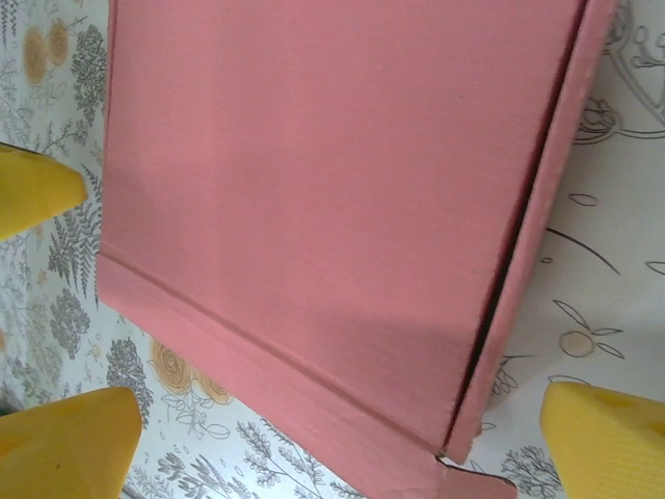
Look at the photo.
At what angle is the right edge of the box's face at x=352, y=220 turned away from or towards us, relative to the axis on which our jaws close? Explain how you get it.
Normal (right, down, forward): (-0.58, 0.09, -0.81)
Line between the fingertips: (1.00, -0.02, -0.01)
Result: Towards by 35°.
